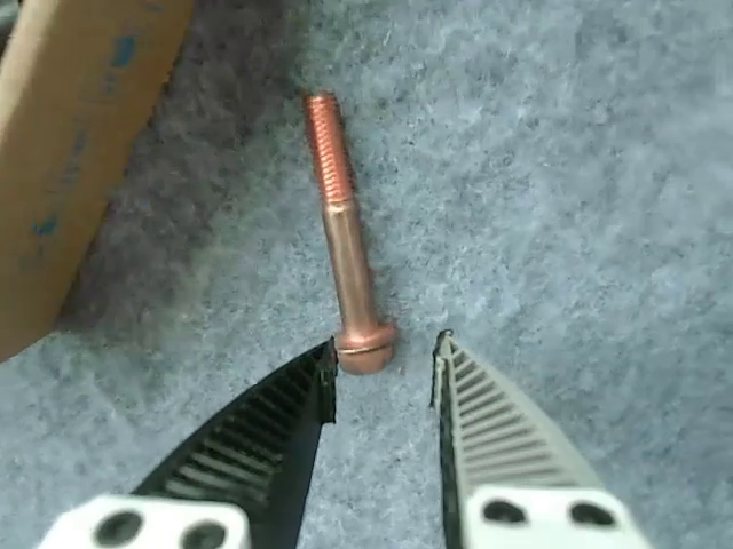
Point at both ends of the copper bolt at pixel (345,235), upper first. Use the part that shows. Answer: (318,91) and (370,373)
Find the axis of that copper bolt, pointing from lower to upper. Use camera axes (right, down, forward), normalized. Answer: x=-0.17, y=-0.97, z=-0.18
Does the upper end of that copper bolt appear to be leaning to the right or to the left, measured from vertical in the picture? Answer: To the left.
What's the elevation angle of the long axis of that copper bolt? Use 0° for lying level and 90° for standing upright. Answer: 5°.
